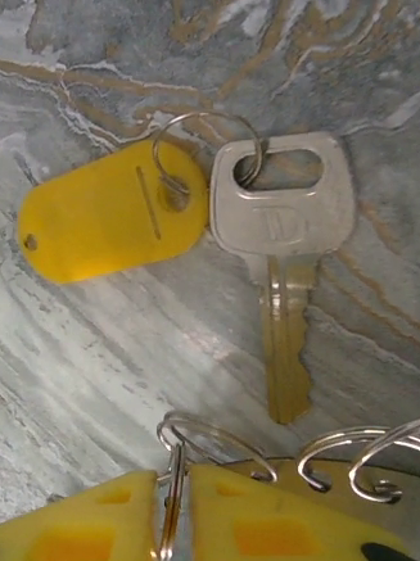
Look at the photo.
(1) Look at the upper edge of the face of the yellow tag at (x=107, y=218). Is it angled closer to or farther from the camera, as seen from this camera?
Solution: Closer to the camera.
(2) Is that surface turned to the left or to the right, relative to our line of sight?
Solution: To the left.
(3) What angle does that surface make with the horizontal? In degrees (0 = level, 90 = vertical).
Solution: 1°.
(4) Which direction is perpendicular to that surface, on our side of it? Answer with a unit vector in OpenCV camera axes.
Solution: [-0.39, 0.25, -0.89]
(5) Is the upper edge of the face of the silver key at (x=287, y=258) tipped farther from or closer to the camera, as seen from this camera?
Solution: Closer to the camera.
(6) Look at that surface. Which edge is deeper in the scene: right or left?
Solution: The left edge.
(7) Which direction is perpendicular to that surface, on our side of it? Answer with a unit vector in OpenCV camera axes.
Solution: [-0.40, 0.22, -0.89]
